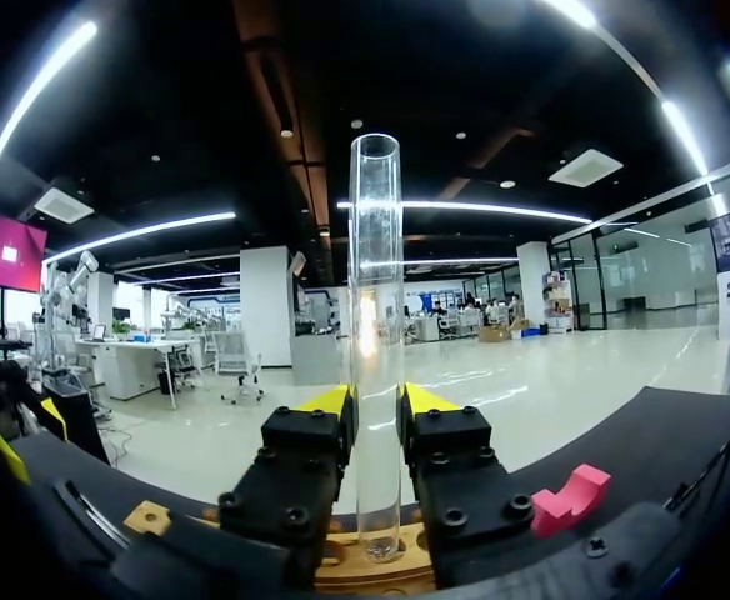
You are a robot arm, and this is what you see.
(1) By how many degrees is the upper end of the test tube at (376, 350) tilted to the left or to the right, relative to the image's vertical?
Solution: 0°
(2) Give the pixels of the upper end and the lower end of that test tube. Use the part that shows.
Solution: (377, 134) and (379, 561)
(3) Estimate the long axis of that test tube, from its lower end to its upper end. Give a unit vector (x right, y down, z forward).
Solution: [0.00, -1.00, 0.06]
